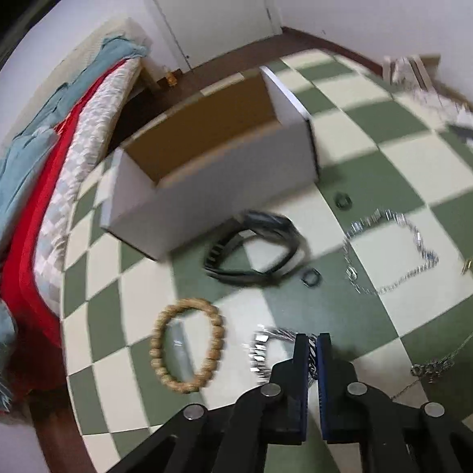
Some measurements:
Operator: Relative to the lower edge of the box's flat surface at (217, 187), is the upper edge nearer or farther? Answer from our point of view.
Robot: Nearer
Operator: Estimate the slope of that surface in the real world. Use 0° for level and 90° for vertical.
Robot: 90 degrees
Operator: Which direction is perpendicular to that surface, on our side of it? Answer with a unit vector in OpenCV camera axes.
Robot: x=0.25, y=0.79, z=-0.56
